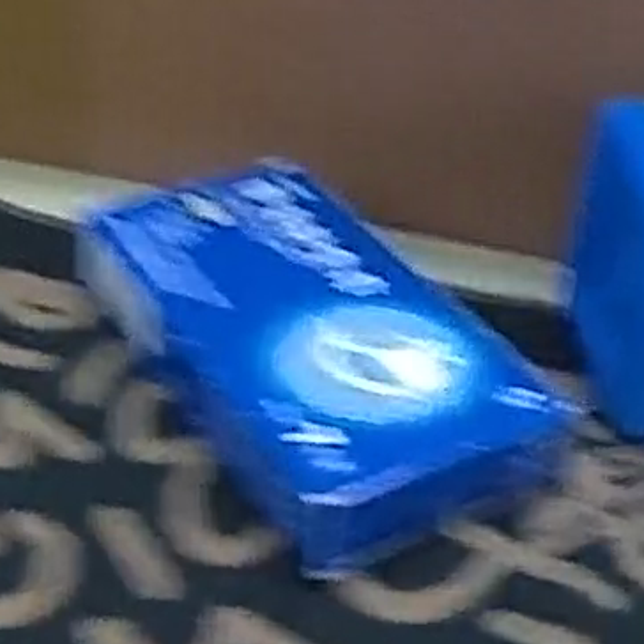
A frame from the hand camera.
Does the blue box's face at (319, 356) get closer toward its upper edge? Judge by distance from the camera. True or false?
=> False
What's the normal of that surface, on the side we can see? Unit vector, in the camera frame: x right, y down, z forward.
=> (0.04, -0.83, -0.56)
